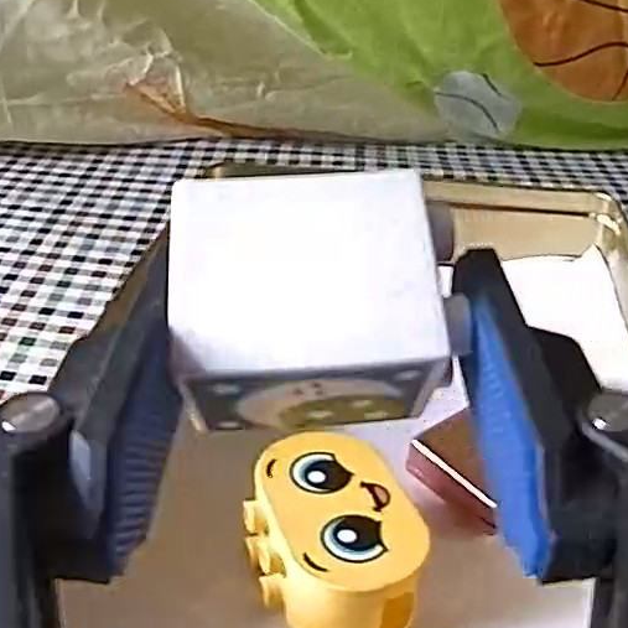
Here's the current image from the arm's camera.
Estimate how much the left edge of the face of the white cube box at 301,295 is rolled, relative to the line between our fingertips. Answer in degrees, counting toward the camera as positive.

-1

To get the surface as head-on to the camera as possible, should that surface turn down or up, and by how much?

Turn it down by 23°.

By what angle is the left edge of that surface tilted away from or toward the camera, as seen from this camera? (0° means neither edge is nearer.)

Away from the camera by 2°.

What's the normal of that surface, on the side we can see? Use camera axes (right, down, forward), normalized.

(-0.01, -0.36, -0.93)

